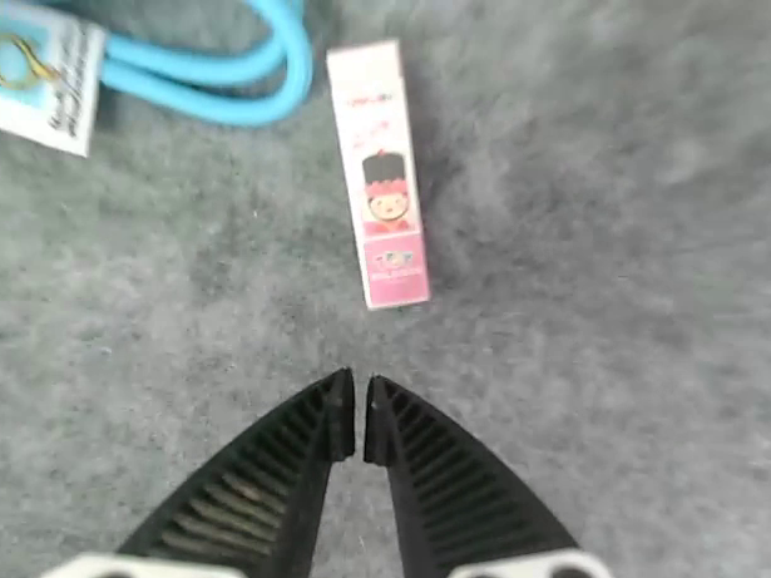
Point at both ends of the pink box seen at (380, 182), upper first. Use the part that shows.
(359, 45) and (398, 305)

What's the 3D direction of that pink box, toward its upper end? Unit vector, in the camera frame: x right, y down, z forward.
(-0.15, -0.96, -0.24)

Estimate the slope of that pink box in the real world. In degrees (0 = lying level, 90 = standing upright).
4°.

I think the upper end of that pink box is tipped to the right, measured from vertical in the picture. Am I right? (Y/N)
N

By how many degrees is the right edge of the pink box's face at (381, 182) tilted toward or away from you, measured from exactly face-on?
1° away.

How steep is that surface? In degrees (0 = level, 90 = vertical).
4°.

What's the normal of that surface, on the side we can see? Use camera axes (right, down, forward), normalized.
(0.02, 0.24, -0.97)

